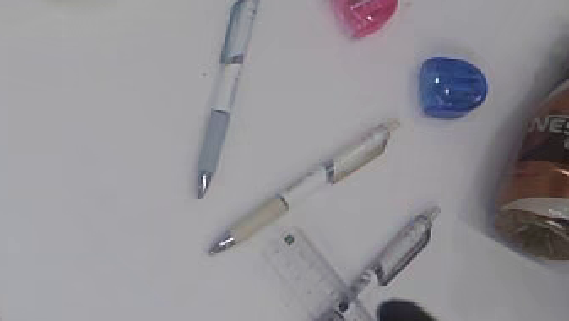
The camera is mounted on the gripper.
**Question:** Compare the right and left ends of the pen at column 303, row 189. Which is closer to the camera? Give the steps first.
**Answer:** Ends: right column 400, row 126; left column 208, row 250
Axis, left to right (right, down, forward): x=0.79, y=-0.50, z=0.36
Result: left

